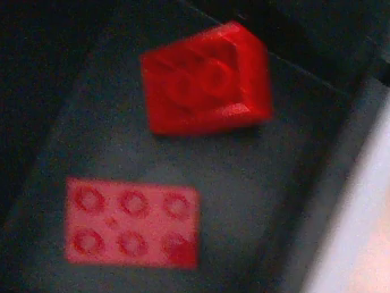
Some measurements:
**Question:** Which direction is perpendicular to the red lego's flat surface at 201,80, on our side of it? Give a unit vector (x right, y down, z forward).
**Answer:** (-0.57, -0.01, -0.82)

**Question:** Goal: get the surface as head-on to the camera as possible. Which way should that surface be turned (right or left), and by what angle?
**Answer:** turn it 34 degrees right

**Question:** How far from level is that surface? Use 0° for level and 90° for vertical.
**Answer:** 35 degrees

